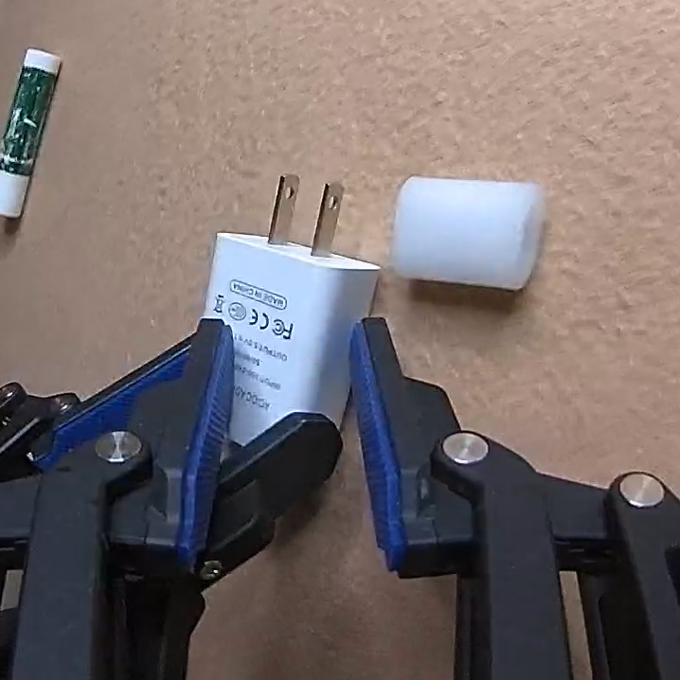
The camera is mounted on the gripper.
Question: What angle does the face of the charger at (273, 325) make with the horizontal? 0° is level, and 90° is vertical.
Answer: 0°

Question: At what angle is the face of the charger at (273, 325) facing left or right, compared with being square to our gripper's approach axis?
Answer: Left by 38°

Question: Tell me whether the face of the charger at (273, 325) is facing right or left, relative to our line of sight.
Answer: Left

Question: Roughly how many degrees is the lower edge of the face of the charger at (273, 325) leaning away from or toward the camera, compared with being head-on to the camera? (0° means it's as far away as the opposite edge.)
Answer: Away by 3°

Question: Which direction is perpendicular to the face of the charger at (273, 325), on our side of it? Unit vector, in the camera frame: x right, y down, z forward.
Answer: (-0.50, 0.07, -0.86)

